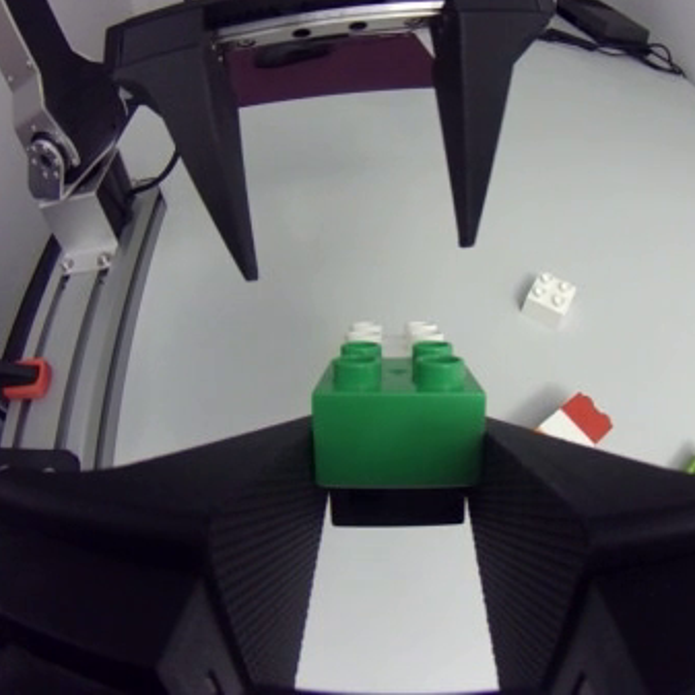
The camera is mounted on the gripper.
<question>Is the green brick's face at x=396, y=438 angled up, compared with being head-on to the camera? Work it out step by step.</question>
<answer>Normal (right, down, forward): [-0.09, 0.20, -0.97]
Result: Nope.</answer>
